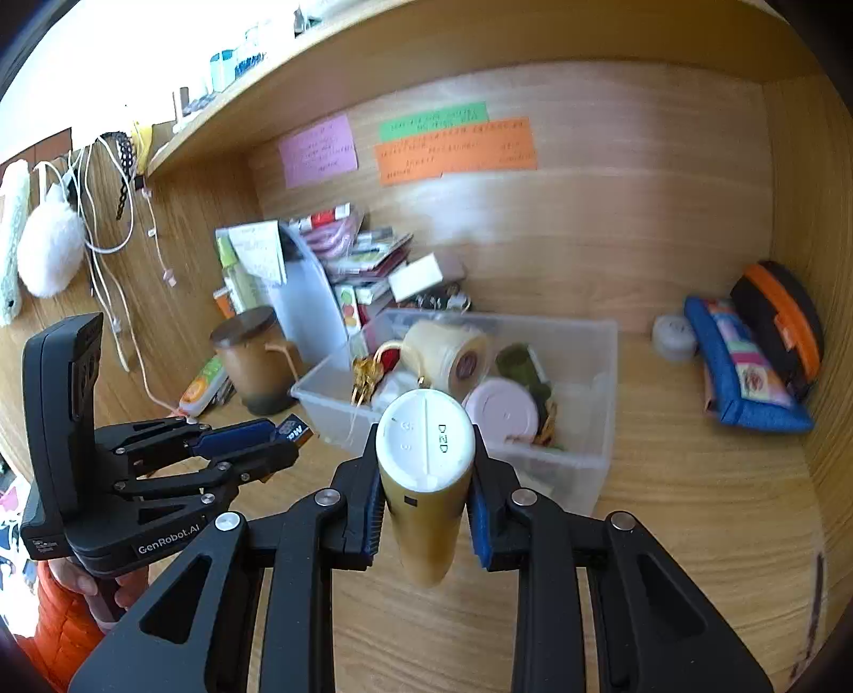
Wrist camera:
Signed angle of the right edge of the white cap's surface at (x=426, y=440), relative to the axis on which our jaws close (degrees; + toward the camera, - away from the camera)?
5
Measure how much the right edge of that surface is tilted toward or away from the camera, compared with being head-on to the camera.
5° toward
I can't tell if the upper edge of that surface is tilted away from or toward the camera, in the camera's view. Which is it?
away
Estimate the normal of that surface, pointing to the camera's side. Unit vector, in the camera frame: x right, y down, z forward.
(-0.08, -0.72, -0.69)
